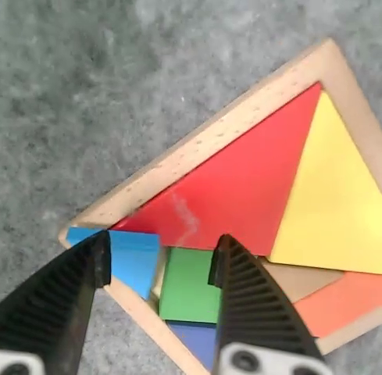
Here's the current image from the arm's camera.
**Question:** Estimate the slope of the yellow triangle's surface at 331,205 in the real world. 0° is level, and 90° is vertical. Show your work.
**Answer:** Normal (right, down, forward): (0.17, 0.33, -0.93)
Up: (0.17, 0.30, -0.94)
Result: 2 degrees.

